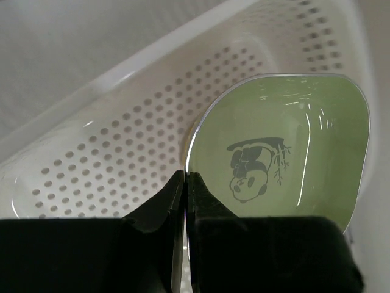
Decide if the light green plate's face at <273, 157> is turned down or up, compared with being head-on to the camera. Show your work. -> Normal (right, down, forward): (0.13, 0.16, -0.98)
Result: down
